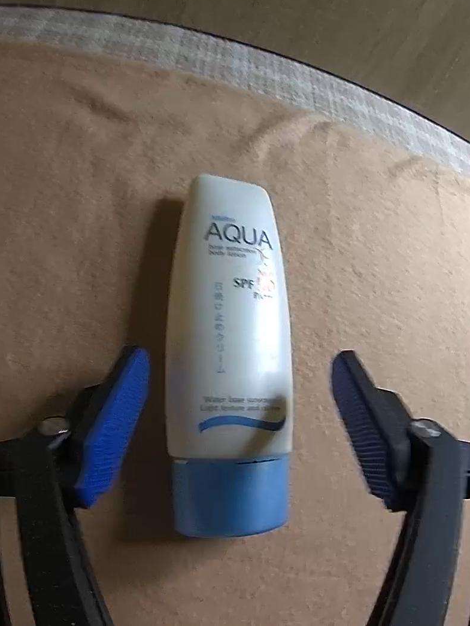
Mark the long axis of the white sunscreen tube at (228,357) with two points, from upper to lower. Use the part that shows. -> (224,174) and (233,538)
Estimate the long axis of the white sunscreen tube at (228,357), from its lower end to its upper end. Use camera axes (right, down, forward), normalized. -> (-0.03, -0.96, 0.29)
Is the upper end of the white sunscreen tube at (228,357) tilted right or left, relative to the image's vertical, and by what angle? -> Left by 1°
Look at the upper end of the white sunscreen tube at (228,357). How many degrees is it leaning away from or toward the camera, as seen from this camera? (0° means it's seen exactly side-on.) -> Away from the camera by 13°
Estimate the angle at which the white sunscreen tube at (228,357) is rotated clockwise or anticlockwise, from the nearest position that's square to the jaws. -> Anticlockwise by 2°
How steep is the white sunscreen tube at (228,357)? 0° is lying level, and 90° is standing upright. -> 3°
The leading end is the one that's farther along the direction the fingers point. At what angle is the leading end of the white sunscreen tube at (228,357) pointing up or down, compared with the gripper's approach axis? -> Up by 49°
